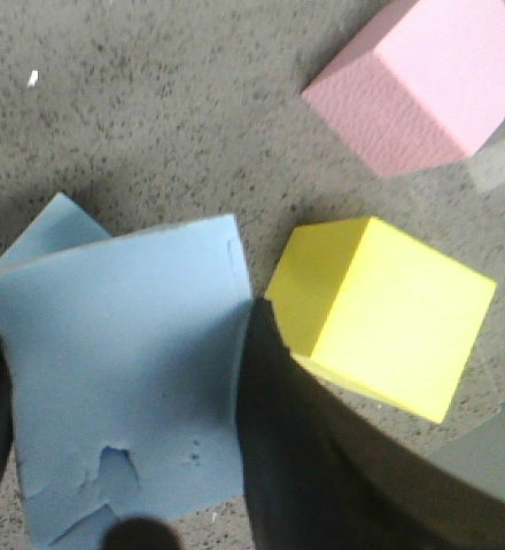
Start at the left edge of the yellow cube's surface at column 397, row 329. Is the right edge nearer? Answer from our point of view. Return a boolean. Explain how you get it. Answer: Normal (right, down, forward): x=0.41, y=-0.01, z=-0.91
Result: false
